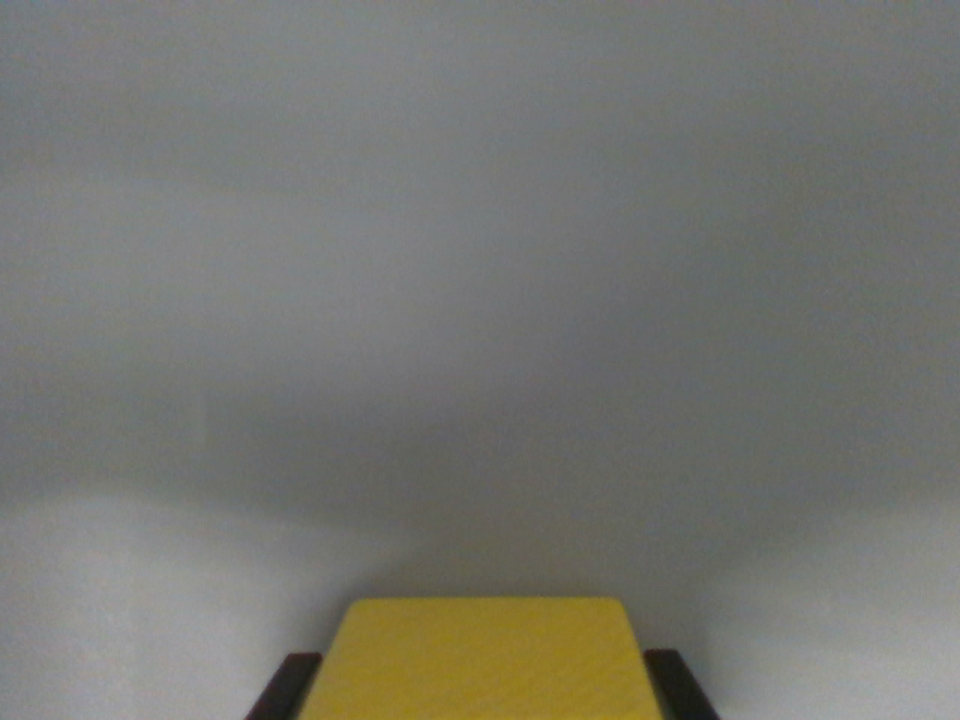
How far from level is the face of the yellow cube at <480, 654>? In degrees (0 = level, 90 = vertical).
84°.
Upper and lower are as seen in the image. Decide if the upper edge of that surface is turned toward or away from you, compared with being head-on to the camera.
Away from me.
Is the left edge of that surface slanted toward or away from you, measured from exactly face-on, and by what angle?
1° away from me.
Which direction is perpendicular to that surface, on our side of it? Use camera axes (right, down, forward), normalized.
(-0.01, -0.98, -0.21)
